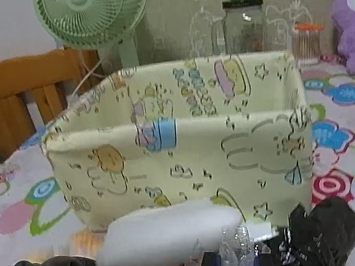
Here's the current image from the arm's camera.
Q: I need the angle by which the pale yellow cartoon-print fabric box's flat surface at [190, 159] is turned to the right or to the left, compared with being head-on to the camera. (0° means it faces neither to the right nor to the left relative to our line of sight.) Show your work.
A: Normal (right, down, forward): [-0.20, 0.50, -0.85]
Result: left by 12 degrees
